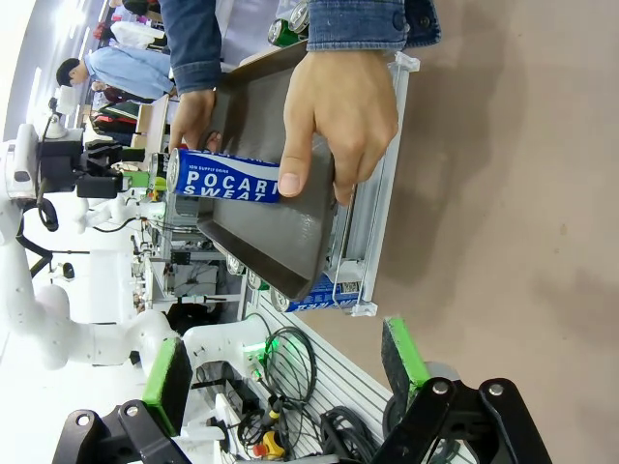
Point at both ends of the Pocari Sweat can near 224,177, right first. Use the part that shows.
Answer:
281,185 and 167,170
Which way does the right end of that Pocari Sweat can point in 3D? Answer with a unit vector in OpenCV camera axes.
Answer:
[0.82, 0.06, 0.57]
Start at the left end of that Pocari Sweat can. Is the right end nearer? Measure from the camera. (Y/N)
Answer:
N
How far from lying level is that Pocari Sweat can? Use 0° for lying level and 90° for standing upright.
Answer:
89°
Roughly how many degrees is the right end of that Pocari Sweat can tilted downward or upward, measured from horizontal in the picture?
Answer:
7° down
